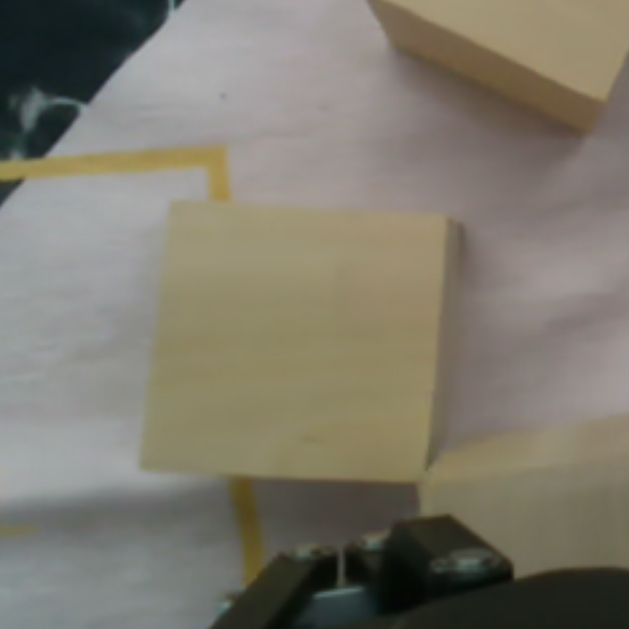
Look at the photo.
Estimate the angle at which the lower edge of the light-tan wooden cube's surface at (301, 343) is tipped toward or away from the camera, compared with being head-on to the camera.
3° away
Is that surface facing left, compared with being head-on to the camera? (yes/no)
Yes
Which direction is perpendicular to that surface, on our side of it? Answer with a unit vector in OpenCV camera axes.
[-0.16, 0.02, -0.99]
